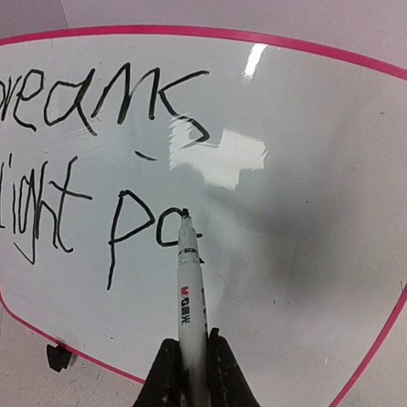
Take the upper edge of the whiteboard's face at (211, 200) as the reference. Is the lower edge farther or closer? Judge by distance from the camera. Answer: Farther.
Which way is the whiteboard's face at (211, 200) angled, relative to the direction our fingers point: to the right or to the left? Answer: To the left.
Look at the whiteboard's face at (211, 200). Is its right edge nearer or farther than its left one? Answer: Nearer.
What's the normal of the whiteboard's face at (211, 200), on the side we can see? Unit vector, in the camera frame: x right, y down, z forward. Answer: x=-0.25, y=0.28, z=-0.93
